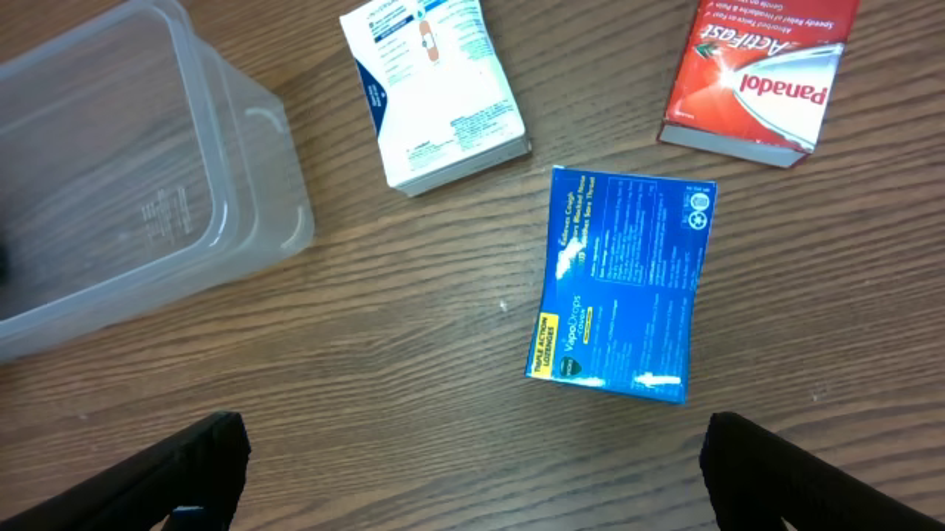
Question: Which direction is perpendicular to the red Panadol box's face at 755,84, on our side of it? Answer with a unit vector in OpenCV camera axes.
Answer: (-0.18, -0.02, -0.98)

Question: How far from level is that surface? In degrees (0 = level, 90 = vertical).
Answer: 2 degrees

